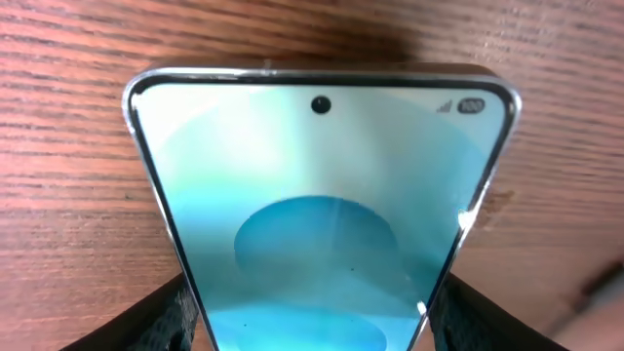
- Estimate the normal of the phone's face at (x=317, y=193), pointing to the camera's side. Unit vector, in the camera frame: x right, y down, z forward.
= x=0.00, y=0.56, z=-0.83
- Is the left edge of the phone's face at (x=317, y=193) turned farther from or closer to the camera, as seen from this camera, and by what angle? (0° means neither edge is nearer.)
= 1 degree closer to the camera.
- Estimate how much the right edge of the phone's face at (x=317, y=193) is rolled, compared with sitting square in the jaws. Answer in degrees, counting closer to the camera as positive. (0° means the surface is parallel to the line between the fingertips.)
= -1
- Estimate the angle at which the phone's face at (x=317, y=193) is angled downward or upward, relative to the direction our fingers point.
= 8 degrees downward.
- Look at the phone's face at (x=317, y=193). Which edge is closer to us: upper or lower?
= The upper edge.
